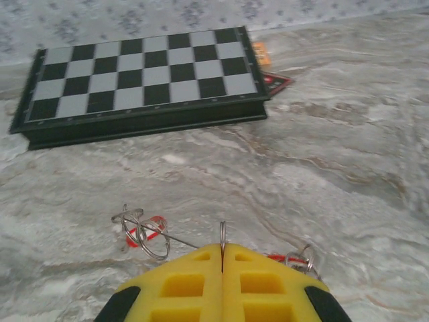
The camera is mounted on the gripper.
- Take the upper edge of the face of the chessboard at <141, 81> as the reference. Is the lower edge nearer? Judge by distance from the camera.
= yes
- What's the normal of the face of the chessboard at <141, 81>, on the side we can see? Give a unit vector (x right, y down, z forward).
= (-0.04, -0.52, -0.85)
